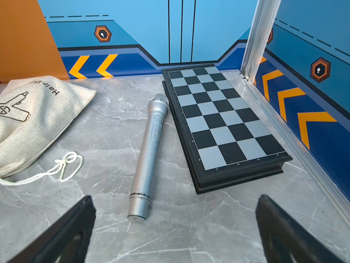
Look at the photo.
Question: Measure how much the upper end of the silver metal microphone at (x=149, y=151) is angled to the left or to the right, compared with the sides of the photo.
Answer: right by 11°

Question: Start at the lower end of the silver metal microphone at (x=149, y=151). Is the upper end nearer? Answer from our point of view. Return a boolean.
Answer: false

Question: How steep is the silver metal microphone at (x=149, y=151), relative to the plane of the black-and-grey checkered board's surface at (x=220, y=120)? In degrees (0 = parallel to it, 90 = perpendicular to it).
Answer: 5°

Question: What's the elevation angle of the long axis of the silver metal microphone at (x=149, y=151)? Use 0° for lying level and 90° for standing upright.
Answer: 4°

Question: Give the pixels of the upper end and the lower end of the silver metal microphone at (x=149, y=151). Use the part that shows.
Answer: (x=160, y=93) and (x=135, y=221)

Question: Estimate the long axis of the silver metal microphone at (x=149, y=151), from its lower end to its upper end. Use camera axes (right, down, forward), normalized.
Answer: x=0.08, y=-0.78, z=0.61

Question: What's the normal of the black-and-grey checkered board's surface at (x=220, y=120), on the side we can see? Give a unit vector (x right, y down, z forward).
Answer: x=0.00, y=-0.68, z=-0.73

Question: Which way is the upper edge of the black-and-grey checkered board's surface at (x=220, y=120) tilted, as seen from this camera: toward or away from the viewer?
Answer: away

